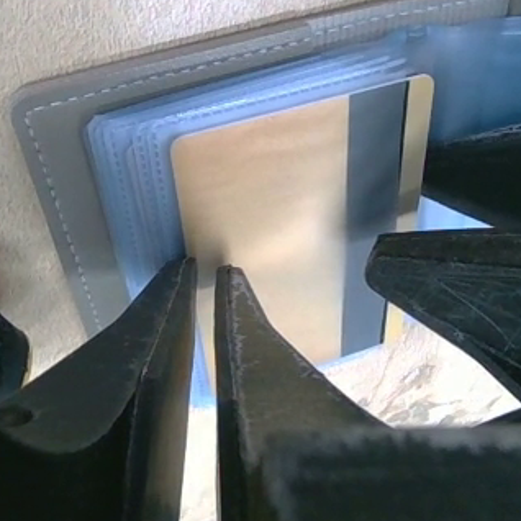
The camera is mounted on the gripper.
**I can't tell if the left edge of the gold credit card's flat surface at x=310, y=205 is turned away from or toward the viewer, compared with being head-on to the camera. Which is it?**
toward

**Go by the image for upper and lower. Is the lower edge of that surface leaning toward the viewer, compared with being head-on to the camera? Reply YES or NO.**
NO

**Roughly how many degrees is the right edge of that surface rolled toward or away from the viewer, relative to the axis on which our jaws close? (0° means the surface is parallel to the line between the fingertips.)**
17° away

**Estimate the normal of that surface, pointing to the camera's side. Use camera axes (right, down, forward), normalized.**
(0.32, 0.66, -0.68)

